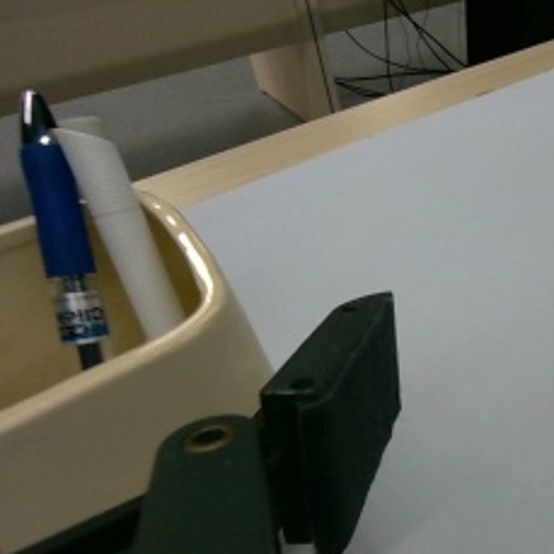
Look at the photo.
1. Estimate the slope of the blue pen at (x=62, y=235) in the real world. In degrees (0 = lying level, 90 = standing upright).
48°
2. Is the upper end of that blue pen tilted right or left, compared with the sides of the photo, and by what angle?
left by 13°
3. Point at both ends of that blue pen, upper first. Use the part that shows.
(x=28, y=90) and (x=91, y=366)
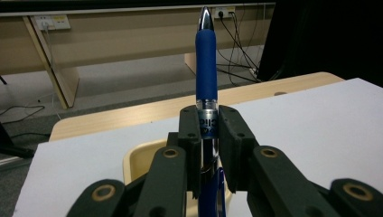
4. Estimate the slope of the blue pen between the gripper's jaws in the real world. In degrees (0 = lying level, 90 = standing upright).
48°
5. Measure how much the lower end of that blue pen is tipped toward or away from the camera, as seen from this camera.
toward by 8°
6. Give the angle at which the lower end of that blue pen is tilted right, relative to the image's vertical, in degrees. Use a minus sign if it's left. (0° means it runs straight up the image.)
2
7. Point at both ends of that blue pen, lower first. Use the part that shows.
(x=212, y=216) and (x=204, y=7)
